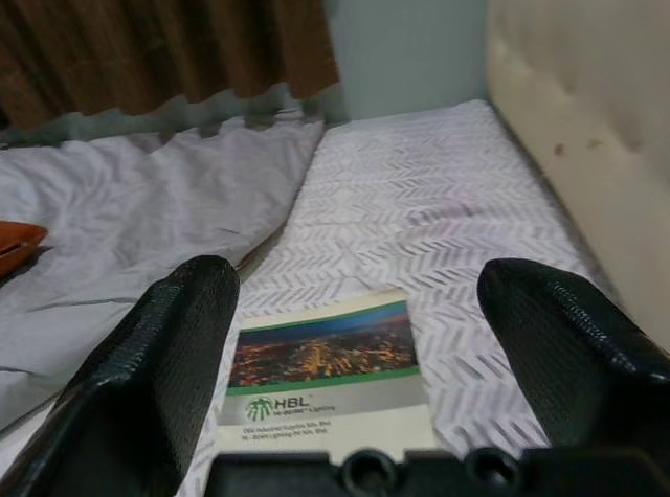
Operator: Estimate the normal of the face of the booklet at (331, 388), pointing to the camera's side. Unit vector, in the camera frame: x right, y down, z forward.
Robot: (-0.20, -0.78, -0.59)
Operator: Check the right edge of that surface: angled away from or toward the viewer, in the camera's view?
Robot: toward the viewer
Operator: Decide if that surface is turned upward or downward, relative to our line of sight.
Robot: upward
